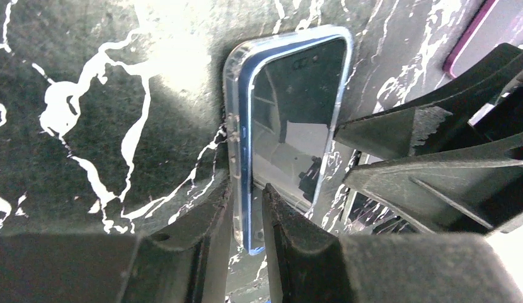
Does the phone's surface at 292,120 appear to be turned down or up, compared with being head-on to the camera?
down
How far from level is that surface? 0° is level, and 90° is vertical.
6 deg
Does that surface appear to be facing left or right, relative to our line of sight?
right
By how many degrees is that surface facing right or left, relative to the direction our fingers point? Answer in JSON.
{"direction": "right", "degrees": 40}
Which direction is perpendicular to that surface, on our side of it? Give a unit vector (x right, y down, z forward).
[0.66, 0.50, -0.56]
